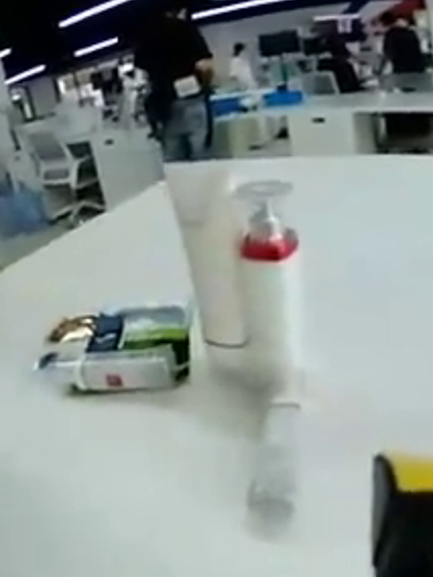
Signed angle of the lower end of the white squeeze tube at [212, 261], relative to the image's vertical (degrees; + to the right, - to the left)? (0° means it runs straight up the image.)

9

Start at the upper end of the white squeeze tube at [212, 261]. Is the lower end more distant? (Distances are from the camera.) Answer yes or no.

yes

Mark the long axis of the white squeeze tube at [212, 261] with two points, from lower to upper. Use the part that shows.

[227, 362] and [194, 159]

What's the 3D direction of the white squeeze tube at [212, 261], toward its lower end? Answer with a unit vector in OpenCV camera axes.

x=0.14, y=0.90, z=0.40

